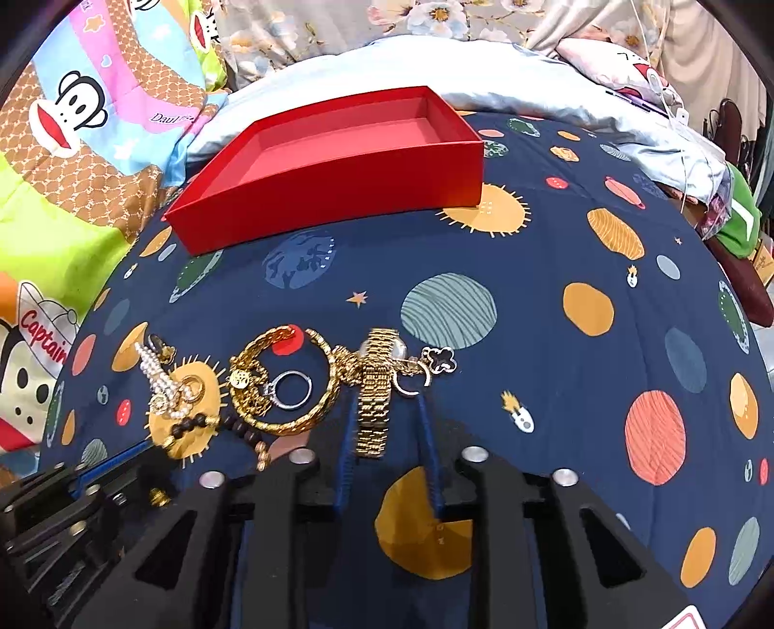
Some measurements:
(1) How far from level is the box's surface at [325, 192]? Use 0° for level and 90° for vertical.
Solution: 89 degrees
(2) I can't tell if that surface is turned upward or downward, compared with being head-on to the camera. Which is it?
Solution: Down
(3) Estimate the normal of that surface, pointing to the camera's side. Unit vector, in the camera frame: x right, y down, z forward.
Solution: [0.04, 0.82, -0.58]
